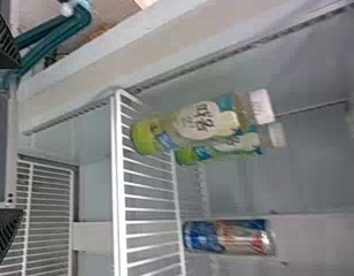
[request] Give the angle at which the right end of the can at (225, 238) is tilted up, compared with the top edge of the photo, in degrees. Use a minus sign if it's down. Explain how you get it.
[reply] Ends: right (273, 239); left (183, 236)
Result: -1
